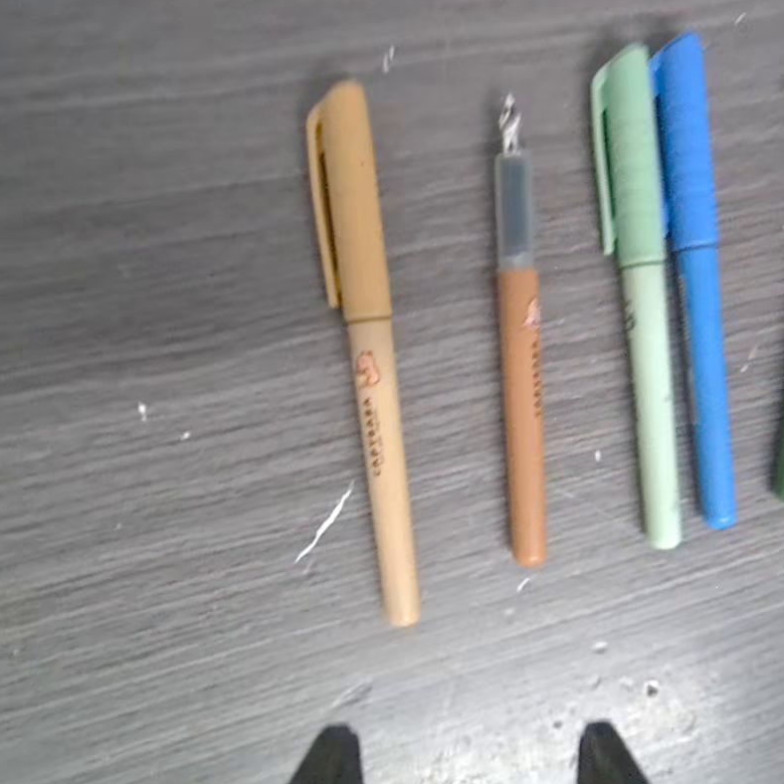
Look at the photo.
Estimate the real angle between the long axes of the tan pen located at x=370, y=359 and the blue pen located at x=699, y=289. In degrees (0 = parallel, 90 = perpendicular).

1°

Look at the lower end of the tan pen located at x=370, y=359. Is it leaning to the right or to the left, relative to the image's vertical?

to the right

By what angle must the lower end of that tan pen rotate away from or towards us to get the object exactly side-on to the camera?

0°

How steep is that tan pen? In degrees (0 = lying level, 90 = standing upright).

0°

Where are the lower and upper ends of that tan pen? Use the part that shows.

x=408, y=625 and x=331, y=81

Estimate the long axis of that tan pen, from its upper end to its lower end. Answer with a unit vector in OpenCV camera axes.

[0.15, 0.99, 0.06]

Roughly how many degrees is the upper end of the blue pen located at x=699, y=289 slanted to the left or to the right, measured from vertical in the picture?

5° to the left

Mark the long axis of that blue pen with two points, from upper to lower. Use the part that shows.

x=675, y=36 and x=721, y=528

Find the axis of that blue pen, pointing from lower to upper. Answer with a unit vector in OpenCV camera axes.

[-0.14, -0.99, -0.08]

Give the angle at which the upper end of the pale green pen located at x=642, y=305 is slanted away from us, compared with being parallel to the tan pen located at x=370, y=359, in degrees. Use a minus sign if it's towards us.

0

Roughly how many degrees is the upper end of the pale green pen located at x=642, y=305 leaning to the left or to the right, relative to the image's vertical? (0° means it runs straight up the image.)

6° to the left

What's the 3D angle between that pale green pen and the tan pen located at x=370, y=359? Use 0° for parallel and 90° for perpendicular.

1°

